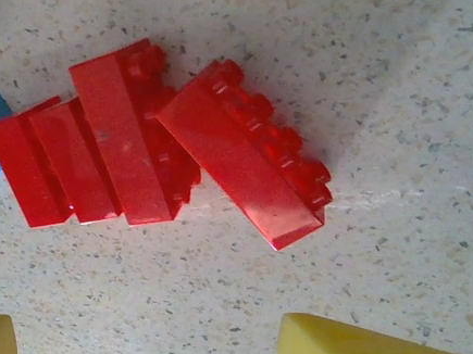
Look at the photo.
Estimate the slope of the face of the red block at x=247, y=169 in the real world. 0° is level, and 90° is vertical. 2°
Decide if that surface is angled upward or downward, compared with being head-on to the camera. downward
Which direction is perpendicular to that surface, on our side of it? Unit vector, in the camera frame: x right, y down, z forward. [-0.14, 0.40, -0.90]
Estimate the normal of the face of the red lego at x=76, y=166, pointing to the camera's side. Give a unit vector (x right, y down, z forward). [-0.13, 0.41, -0.90]
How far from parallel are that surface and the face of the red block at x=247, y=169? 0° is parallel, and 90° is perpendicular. 1°
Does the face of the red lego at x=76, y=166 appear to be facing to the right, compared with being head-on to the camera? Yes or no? no
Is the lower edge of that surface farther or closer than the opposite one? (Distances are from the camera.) farther
